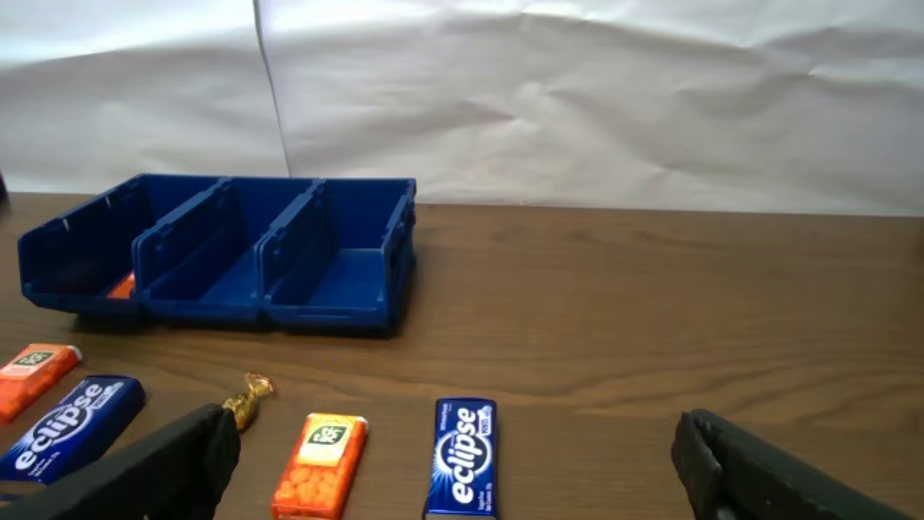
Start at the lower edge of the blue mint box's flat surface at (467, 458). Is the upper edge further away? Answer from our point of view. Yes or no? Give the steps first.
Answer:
Normal (right, down, forward): [0.00, -0.86, -0.50]
Result: Yes
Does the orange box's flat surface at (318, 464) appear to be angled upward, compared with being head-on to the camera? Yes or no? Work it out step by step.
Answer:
Normal (right, down, forward): [-0.02, -0.86, -0.51]
Result: Yes
